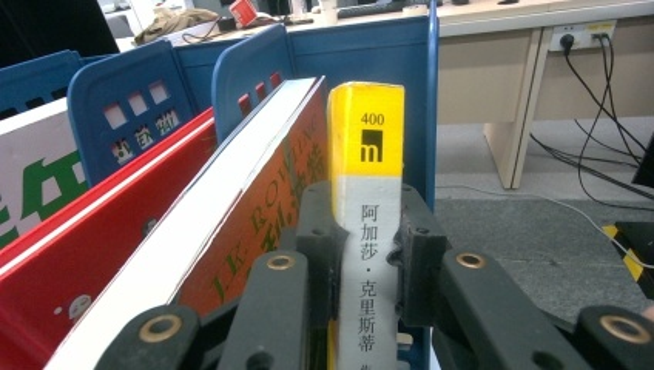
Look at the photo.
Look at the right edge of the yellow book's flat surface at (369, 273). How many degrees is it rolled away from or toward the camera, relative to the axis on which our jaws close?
5 degrees away from the camera
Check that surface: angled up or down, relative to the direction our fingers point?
up
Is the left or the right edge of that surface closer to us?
the left edge
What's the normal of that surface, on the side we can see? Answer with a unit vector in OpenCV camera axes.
x=0.09, y=0.06, z=-0.99
